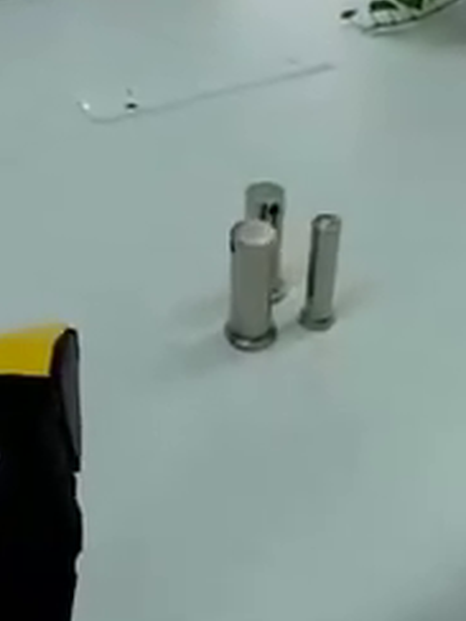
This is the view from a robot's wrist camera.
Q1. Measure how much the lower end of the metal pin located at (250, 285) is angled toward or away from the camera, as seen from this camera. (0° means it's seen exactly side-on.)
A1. away from the camera by 39 degrees

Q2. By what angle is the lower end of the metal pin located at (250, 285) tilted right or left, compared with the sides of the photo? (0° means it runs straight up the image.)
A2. left by 1 degree

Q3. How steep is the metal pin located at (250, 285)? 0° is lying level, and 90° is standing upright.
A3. 86 degrees

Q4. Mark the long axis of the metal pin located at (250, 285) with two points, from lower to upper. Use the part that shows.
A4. (249, 350) and (252, 220)

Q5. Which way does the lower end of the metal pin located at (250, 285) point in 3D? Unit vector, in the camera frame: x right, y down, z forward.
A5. [0.00, 0.75, 0.66]

